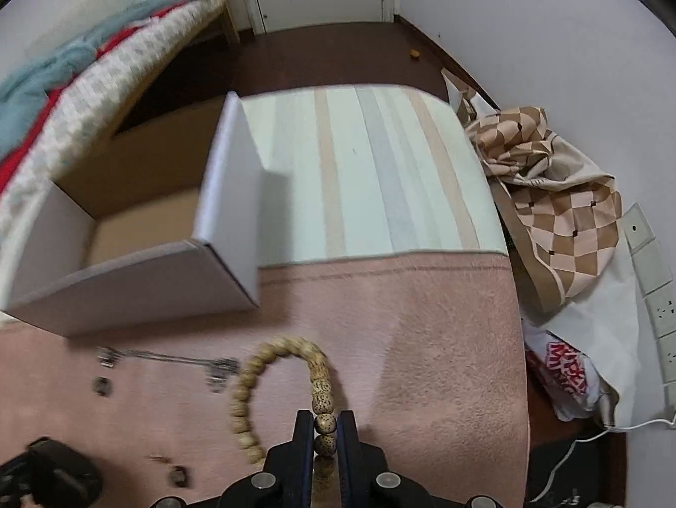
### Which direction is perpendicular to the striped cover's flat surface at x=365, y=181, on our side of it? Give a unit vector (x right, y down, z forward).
x=-0.08, y=-0.50, z=-0.86

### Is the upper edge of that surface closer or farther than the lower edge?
Farther.

